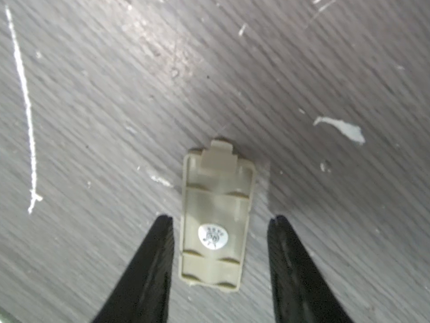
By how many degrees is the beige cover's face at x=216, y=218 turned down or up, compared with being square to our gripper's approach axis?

10° up

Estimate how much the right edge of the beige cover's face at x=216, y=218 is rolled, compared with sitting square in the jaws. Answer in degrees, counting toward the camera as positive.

7

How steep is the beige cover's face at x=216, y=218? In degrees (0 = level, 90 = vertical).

3°

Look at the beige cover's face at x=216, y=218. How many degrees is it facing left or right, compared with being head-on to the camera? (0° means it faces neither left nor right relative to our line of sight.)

10° left

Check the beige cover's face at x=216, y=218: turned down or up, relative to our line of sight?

down

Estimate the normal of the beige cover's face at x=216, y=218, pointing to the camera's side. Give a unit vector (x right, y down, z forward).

(-0.14, 0.56, -0.82)

